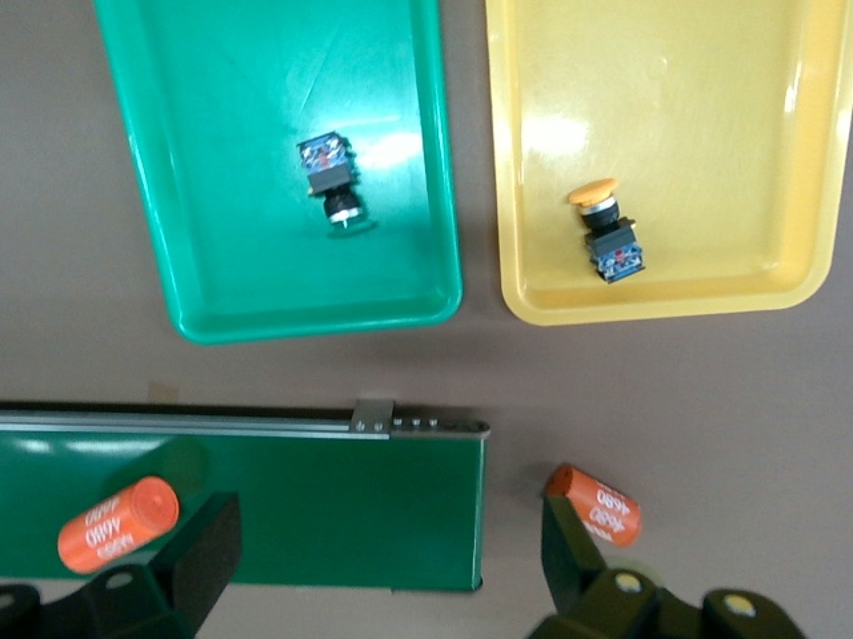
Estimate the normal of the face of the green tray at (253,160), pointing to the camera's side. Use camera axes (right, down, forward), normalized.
[-0.03, 0.26, -0.96]

